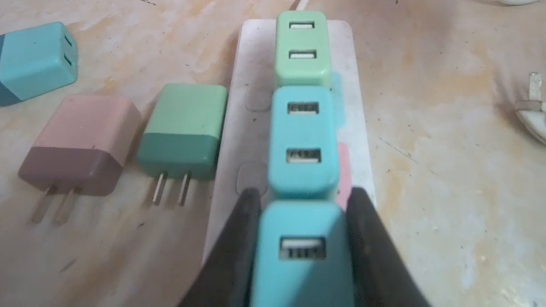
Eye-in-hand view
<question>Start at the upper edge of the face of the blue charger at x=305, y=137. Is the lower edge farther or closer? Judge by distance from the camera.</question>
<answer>closer</answer>
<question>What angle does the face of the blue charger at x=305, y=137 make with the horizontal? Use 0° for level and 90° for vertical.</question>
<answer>1 deg</answer>
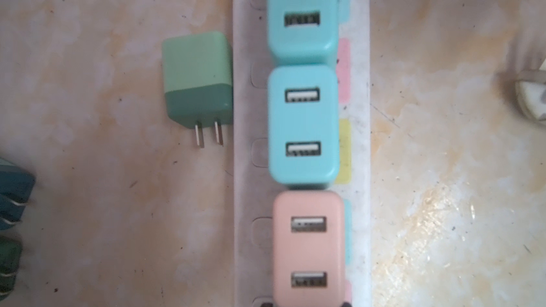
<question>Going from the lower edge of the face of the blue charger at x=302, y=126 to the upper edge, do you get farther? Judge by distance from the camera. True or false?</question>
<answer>true</answer>
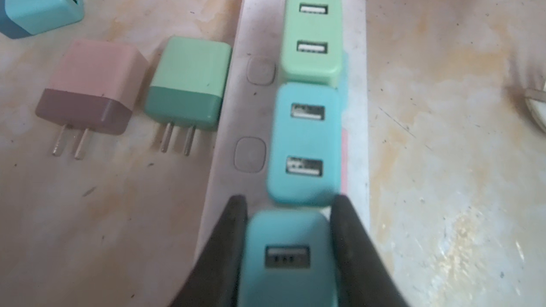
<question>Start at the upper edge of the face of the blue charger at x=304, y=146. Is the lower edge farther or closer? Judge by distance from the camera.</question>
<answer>closer</answer>
